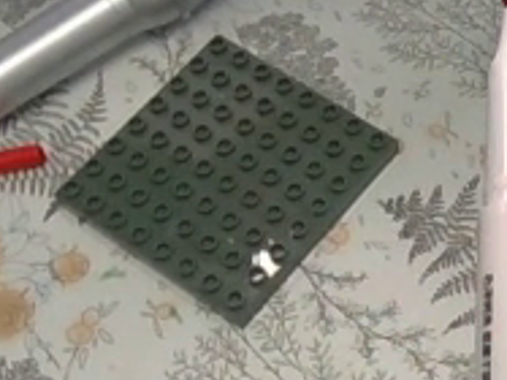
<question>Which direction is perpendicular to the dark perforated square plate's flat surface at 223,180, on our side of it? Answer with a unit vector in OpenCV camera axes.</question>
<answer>(-0.23, -0.54, -0.81)</answer>
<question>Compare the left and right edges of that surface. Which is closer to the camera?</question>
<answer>The right edge.</answer>
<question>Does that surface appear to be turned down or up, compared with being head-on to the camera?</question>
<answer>Up.</answer>
